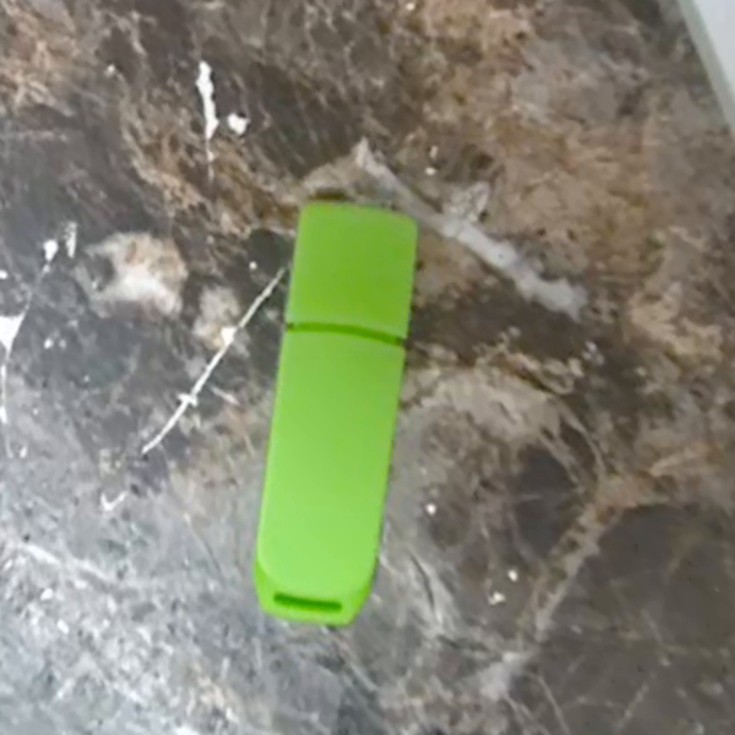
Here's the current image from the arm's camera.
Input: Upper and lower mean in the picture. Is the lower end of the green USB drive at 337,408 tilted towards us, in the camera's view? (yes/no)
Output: no
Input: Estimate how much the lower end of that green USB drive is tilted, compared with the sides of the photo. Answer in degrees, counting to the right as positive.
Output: -6
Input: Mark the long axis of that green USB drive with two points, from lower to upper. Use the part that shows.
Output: 313,623 and 360,206
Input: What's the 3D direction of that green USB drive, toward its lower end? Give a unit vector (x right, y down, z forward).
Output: (-0.13, 0.97, 0.21)
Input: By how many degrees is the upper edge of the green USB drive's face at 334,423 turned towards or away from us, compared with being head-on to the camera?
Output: towards by 15°
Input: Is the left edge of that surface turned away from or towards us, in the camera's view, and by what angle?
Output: towards by 5°
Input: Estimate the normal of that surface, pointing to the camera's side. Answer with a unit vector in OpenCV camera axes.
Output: (0.10, 0.22, -0.97)
